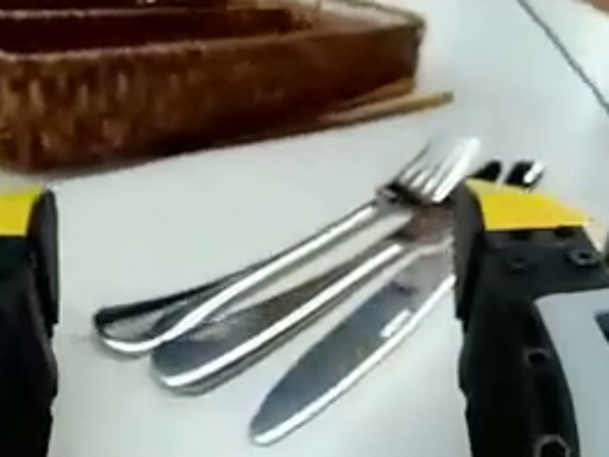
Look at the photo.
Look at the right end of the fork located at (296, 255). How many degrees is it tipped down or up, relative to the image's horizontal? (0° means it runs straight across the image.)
Up by 28 degrees

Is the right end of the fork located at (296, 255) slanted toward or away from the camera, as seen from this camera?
Away from the camera

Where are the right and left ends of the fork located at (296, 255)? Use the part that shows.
(476, 139) and (100, 341)

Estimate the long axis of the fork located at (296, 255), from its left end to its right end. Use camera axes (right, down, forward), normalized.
(0.66, -0.35, 0.67)

